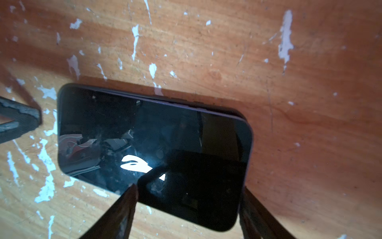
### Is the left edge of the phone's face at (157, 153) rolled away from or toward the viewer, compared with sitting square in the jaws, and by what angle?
12° away from the viewer

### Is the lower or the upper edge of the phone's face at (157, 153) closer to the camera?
the upper edge

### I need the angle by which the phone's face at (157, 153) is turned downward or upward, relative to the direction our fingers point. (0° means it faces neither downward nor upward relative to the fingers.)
17° upward

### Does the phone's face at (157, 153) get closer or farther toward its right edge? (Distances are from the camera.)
closer

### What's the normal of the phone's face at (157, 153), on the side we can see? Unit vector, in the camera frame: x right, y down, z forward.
(-0.17, 0.20, -0.97)

